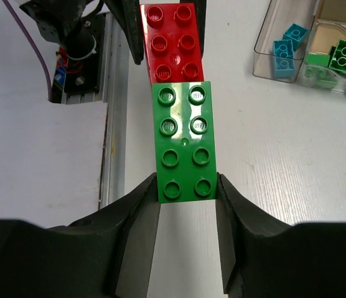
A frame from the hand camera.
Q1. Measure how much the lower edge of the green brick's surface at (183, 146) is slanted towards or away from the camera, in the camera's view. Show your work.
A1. Normal (right, down, forward): (-0.03, -0.09, -1.00)
Result: Towards the camera by 5 degrees

